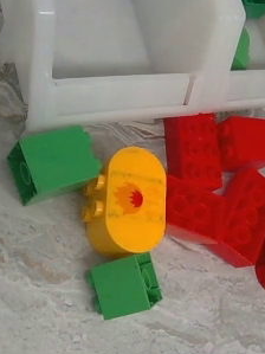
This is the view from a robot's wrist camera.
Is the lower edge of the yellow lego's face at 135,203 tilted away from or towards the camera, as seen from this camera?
towards

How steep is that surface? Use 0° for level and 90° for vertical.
2°

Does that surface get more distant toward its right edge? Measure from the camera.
yep

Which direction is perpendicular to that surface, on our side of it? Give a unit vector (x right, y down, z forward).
[0.41, -0.28, -0.87]

